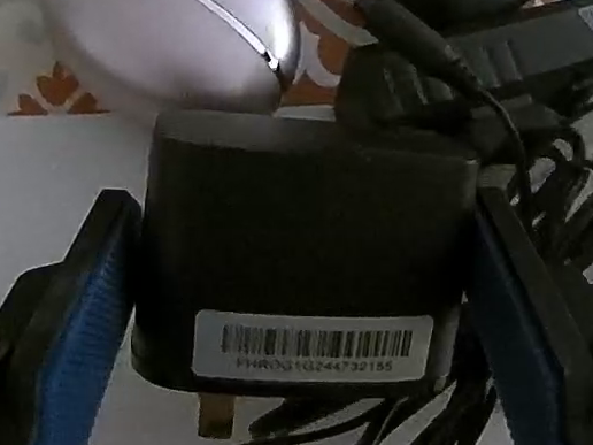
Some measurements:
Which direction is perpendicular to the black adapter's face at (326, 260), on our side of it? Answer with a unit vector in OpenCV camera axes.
[0.11, 0.06, -0.99]
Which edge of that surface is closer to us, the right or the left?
left
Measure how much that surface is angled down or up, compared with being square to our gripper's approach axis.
28° up
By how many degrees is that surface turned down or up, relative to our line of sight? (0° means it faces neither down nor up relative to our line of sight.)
7° down
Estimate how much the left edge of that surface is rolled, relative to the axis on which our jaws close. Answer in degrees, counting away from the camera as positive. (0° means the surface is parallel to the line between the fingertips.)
-5
